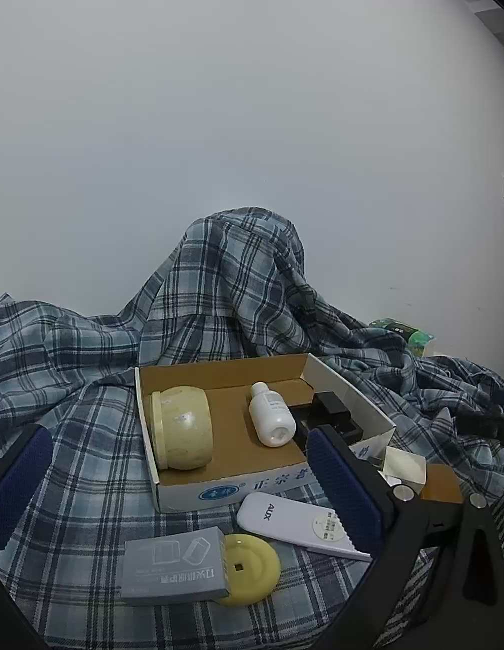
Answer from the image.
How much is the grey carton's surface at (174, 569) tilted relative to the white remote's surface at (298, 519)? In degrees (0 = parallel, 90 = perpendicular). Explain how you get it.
Normal (right, down, forward): [-0.19, -0.90, -0.39]
Other normal: [0.07, -0.94, -0.33]
Result: 15°
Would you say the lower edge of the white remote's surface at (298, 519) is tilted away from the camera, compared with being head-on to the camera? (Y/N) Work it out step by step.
Normal (right, down, forward): [0.07, -0.94, -0.33]
Result: N
